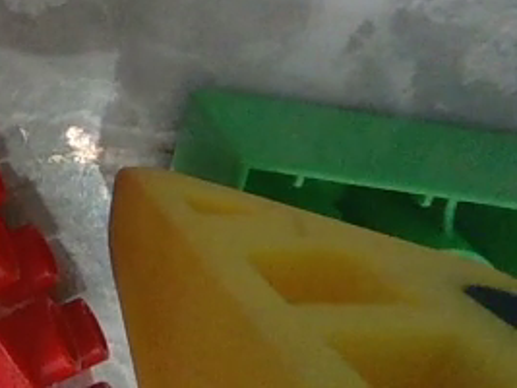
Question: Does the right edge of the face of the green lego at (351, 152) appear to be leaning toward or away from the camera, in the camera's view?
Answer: away

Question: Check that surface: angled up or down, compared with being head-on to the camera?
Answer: up

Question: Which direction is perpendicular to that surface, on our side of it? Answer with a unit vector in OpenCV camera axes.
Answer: [0.31, -0.82, -0.48]

